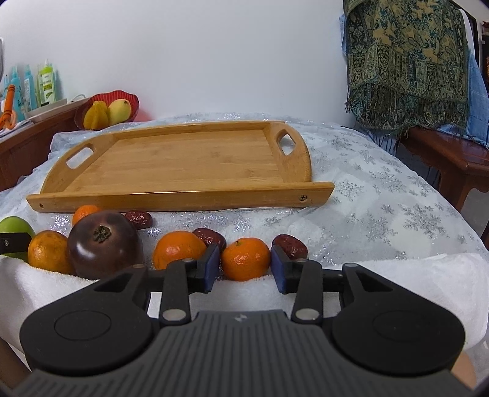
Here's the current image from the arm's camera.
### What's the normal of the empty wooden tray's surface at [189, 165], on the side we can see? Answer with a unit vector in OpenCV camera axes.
(-0.02, -0.84, -0.55)

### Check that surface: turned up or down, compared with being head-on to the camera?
Up.

